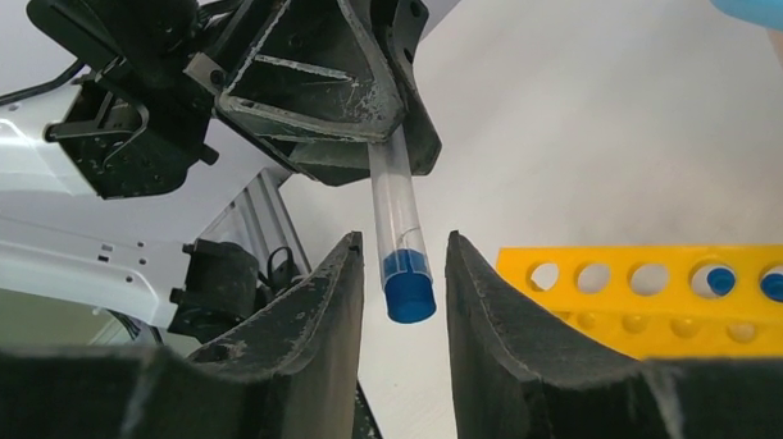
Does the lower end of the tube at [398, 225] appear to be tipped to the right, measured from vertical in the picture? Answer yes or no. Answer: yes
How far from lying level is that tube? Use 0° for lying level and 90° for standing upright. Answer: 1 degree
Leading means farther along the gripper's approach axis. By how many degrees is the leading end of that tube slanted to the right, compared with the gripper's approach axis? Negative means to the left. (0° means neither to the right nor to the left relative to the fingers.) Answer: -7
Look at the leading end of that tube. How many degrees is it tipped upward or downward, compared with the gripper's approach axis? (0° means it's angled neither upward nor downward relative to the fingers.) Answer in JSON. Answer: {"direction": "down", "degrees": 7}
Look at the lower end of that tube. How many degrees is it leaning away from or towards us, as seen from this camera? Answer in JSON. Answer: {"direction": "towards", "degrees": 43}
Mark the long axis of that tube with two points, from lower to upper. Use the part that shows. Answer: [413, 323] and [383, 129]
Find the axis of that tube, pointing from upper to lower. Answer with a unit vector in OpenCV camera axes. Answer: (0.10, 0.74, -0.67)
